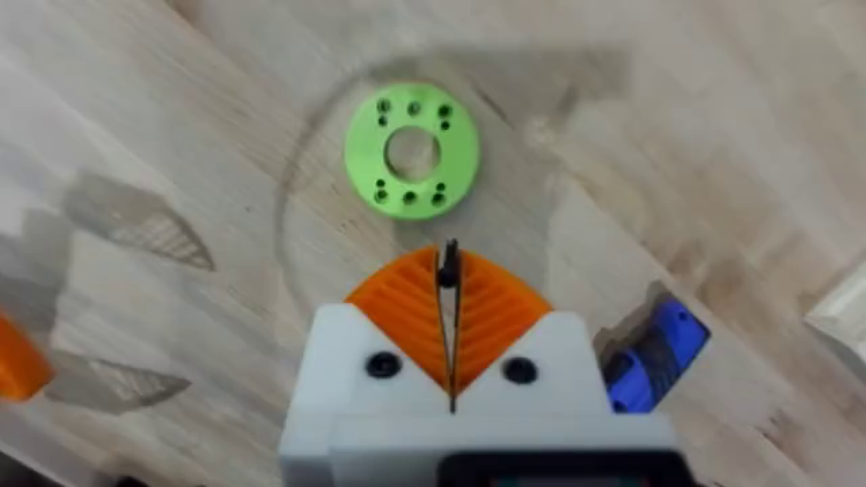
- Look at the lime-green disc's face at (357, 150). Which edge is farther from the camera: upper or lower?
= lower
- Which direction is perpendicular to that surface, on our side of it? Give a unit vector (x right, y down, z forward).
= [0.06, 0.32, -0.94]
